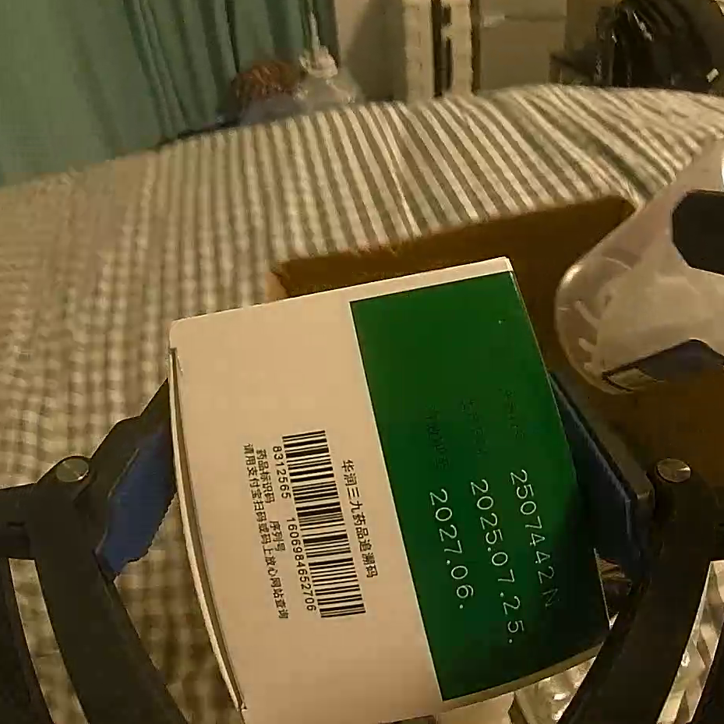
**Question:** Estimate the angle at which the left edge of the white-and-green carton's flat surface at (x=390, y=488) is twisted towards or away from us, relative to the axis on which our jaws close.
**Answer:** 1 degree away from us

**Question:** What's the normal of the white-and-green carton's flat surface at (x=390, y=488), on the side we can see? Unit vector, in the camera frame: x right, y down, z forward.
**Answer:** (-0.03, -0.26, -0.97)

